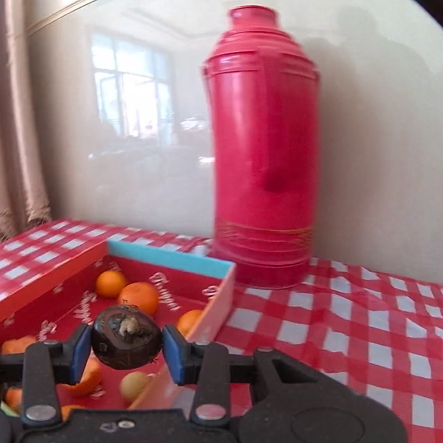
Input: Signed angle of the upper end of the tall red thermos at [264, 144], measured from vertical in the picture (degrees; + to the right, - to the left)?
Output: -3
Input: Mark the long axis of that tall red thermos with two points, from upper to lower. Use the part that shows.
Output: [246, 5] and [258, 287]
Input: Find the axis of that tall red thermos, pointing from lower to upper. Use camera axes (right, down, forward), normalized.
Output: (0.00, -0.94, -0.34)
